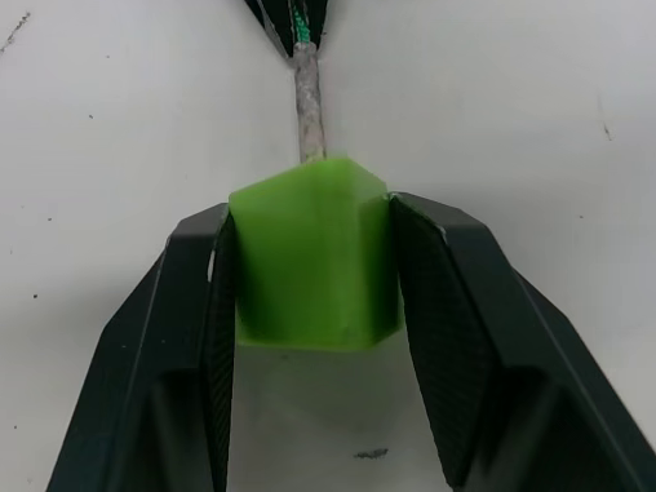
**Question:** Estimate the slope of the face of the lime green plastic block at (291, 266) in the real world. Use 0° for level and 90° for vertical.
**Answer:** 42°

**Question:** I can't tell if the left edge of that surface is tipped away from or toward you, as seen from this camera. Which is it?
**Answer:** away

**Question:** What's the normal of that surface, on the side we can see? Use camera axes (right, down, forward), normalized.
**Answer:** [-0.56, 0.05, -0.83]

